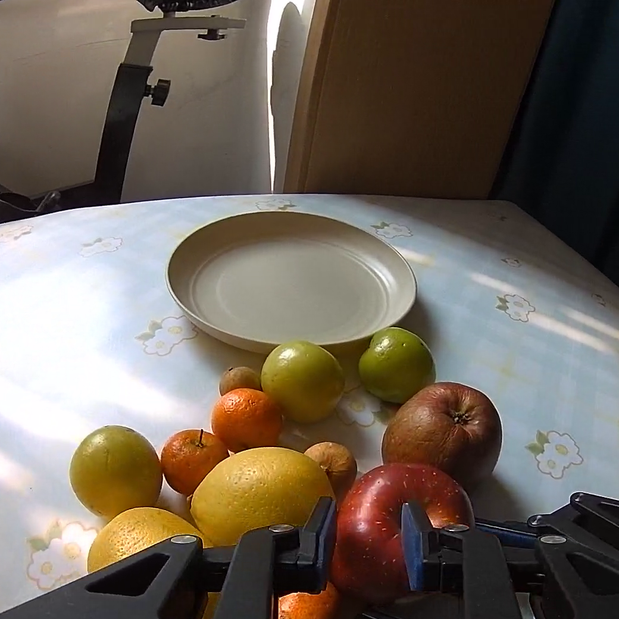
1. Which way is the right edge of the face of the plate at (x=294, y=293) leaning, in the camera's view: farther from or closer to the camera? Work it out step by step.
Normal (right, down, forward): [0.11, -0.78, -0.61]
Result: Farther from the camera
